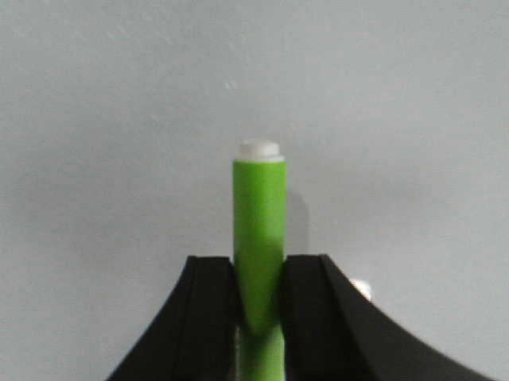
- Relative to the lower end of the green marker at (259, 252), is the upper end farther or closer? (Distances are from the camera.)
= Closer
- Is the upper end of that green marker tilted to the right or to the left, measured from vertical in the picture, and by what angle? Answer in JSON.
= {"direction": "left", "degrees": 1}
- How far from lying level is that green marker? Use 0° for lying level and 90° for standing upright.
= 4 degrees
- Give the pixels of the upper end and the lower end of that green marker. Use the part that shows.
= (258, 140) and (261, 380)
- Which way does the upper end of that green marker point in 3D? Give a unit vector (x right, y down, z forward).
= [-0.01, -0.98, -0.22]
